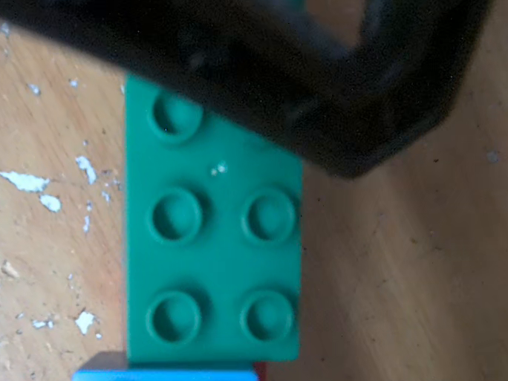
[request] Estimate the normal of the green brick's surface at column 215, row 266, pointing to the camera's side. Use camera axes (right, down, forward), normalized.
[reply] (0.19, -0.15, -0.97)
